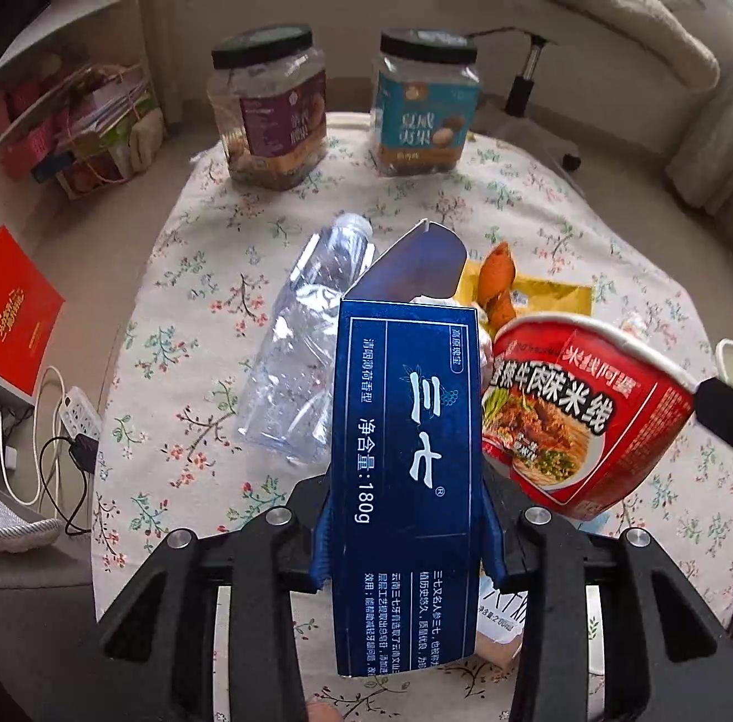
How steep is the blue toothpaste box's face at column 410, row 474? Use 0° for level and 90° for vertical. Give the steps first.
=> Normal (right, down, forward): x=0.07, y=-0.20, z=-0.98
Up: x=0.04, y=-0.41, z=-0.91
Result: 13°.
